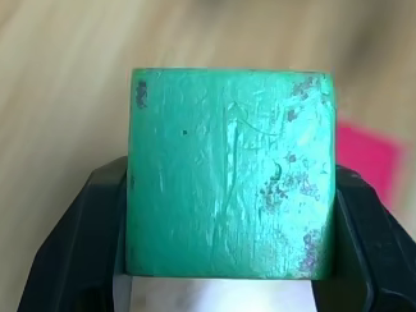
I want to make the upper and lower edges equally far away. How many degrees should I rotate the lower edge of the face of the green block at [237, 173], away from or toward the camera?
Turn it away from the camera by 4 degrees.
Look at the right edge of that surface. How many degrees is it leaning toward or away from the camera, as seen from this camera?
Away by 7 degrees.
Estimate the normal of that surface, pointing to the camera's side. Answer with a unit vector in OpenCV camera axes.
[0.06, -0.10, -0.99]
